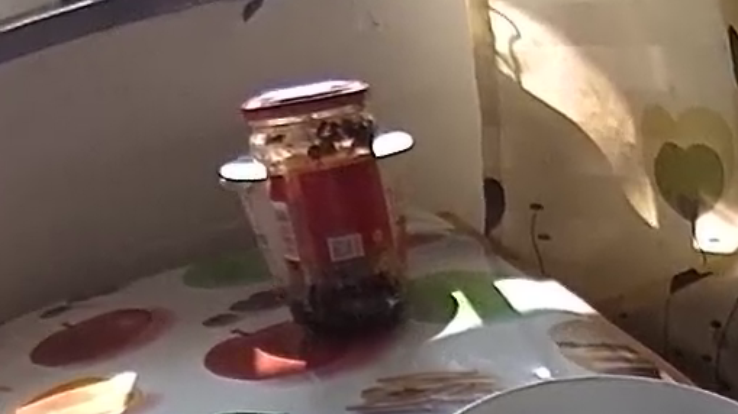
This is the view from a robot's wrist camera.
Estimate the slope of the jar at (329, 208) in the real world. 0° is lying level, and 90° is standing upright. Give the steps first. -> Ends: upper (299, 85); lower (356, 334)
Axis, lower to upper (right, down, forward): [-0.17, -0.95, -0.25]
Up: [-0.16, -0.96, -0.24]
Result: 89 degrees
